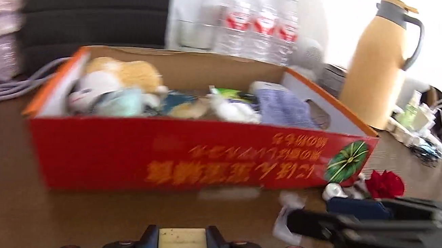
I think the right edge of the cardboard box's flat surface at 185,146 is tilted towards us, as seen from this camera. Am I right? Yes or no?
No.

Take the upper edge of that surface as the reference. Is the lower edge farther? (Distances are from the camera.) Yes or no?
Yes.

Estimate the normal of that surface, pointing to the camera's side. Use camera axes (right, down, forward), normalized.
(0.28, 0.52, -0.81)

